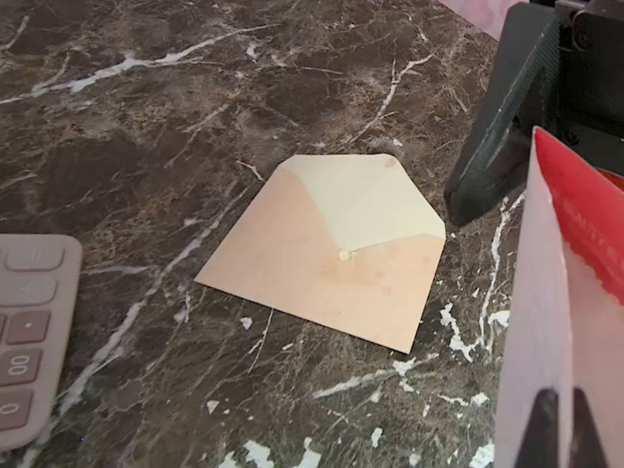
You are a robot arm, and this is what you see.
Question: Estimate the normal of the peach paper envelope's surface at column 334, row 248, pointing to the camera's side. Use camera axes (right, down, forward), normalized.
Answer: [0.12, -0.54, -0.84]

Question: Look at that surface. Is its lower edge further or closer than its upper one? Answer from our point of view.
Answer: closer

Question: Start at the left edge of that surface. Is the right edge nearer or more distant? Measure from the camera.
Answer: more distant

